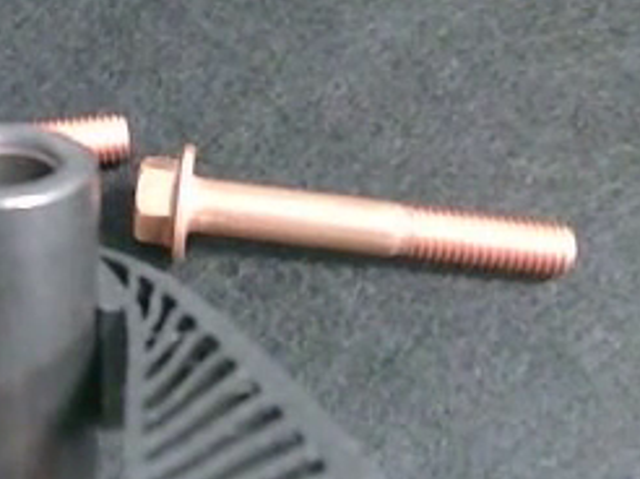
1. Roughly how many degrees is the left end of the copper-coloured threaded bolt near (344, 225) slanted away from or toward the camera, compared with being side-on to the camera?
Toward the camera by 12 degrees.
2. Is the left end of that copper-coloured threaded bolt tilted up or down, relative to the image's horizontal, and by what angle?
Up by 7 degrees.
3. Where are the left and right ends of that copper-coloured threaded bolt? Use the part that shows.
(135, 199) and (576, 253)
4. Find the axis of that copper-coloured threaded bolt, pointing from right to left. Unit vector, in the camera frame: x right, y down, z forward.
[-0.98, -0.11, -0.18]
